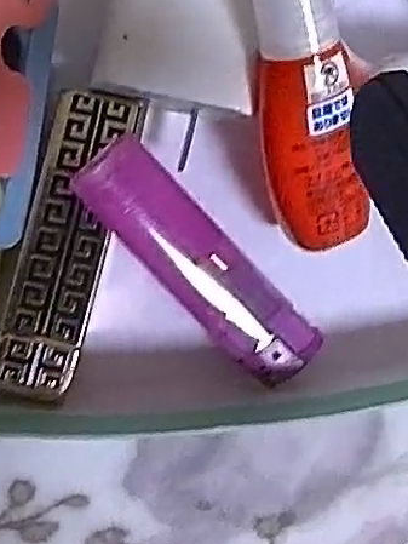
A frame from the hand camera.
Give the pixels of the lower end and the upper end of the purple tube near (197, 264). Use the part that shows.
(298, 373) and (98, 151)
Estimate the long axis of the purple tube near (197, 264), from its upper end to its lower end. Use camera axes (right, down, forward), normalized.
[0.60, 0.70, 0.38]
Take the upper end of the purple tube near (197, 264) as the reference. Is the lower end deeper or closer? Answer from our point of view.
Deeper.
